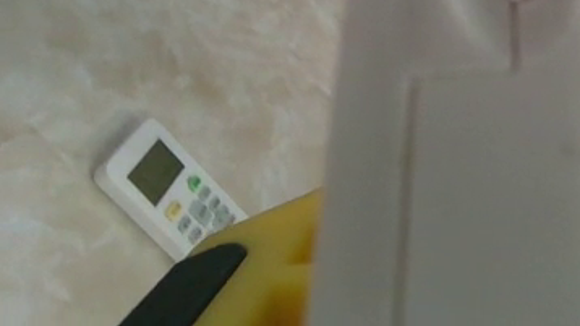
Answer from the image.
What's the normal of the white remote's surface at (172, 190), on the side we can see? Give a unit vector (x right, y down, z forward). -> x=0.71, y=-0.34, z=-0.62
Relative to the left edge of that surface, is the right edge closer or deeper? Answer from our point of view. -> Deeper
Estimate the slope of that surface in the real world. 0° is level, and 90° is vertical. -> 1°
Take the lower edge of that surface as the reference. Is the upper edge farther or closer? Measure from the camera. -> Farther
